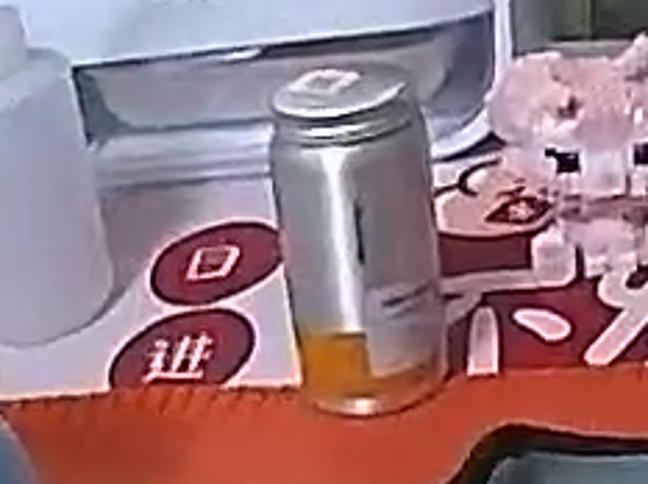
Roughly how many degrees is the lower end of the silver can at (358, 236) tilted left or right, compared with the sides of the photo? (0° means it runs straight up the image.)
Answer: 6° right
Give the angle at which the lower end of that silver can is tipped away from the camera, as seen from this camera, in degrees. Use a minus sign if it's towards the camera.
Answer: 22
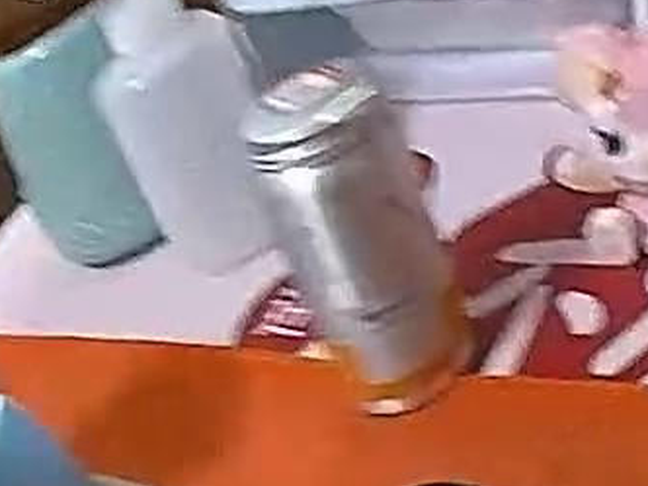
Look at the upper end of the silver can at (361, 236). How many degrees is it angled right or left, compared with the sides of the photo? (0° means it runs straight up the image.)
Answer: 22° left
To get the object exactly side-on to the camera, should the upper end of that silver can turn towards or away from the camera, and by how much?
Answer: turn it 23° away from the camera
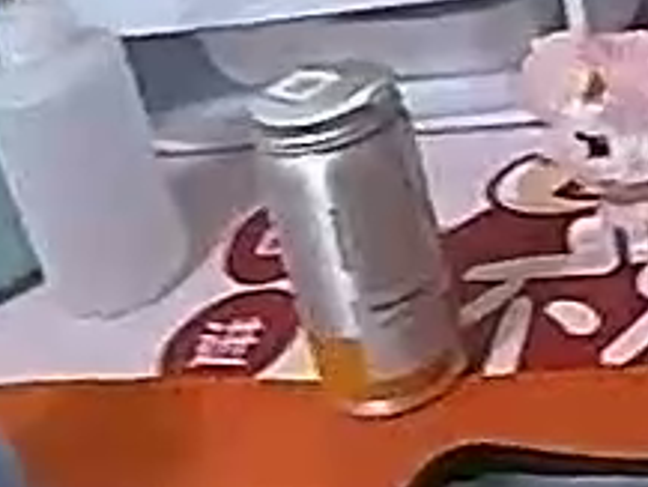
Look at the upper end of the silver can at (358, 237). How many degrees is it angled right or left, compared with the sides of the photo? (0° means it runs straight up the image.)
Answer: 14° left
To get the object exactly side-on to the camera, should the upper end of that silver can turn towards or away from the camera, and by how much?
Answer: turn it 24° away from the camera
